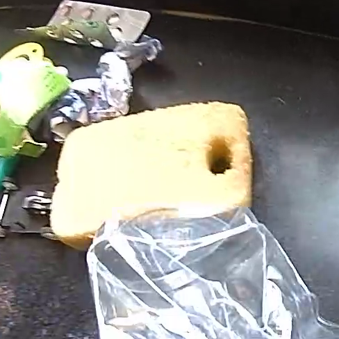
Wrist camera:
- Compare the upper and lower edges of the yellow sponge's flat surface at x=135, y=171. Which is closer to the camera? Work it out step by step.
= Normal (right, down, forward): (-0.32, -0.45, -0.83)
Result: lower
